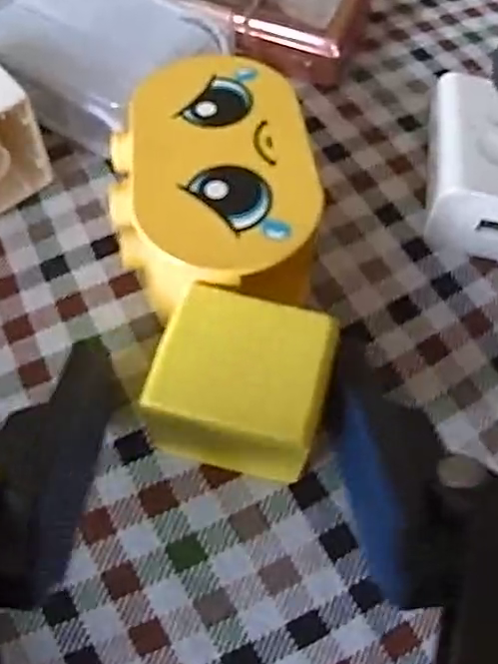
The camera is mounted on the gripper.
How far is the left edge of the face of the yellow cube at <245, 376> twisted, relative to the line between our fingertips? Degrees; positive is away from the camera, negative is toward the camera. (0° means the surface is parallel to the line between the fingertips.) 3
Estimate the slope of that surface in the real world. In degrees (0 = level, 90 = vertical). 3°
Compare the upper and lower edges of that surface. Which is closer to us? The lower edge
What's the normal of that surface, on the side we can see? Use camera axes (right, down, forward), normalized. x=0.02, y=-0.41, z=-0.91
